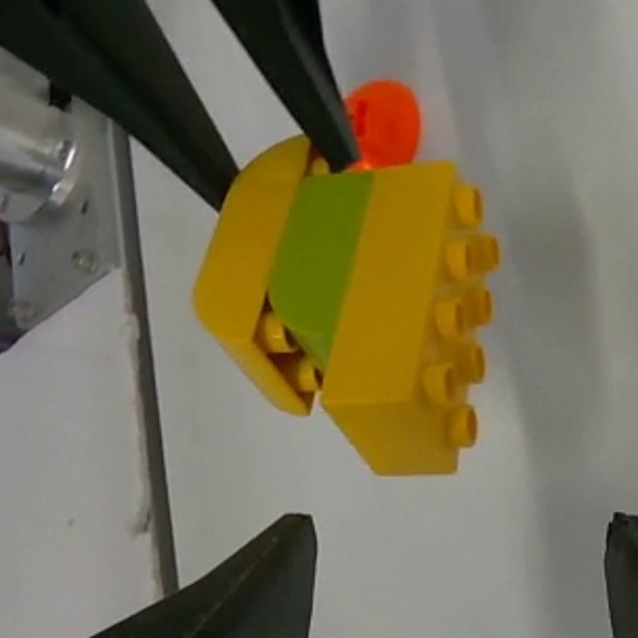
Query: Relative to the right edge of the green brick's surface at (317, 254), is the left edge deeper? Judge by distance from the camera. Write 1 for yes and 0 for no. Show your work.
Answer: Normal (right, down, forward): x=-0.41, y=-0.57, z=-0.71
Result: 1
